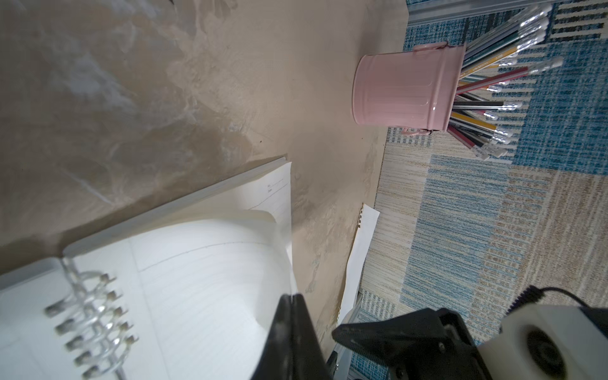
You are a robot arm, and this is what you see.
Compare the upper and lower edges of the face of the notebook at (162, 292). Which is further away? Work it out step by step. Normal (right, down, forward): [0.84, 0.18, -0.51]
Result: lower
